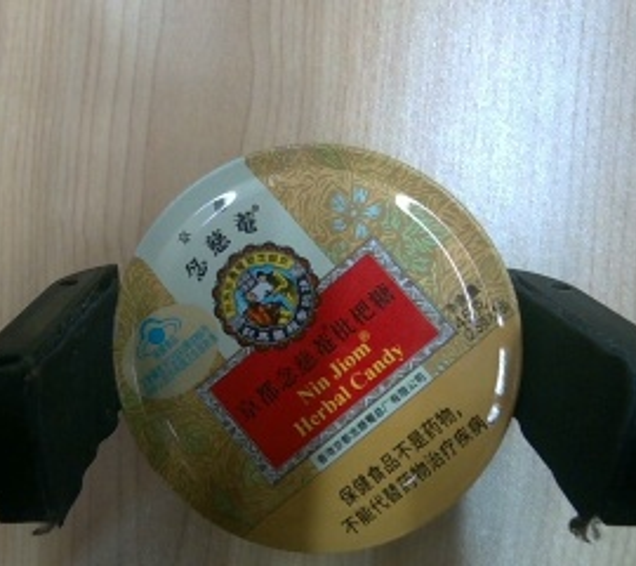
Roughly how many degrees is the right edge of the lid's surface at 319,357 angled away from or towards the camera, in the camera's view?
Away from the camera by 2°
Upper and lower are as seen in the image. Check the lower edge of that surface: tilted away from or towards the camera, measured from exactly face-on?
Away from the camera
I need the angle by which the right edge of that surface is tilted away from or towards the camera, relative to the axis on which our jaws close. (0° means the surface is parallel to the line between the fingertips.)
Towards the camera by 5°
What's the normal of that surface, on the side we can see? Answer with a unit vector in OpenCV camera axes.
[0.03, 0.07, -1.00]
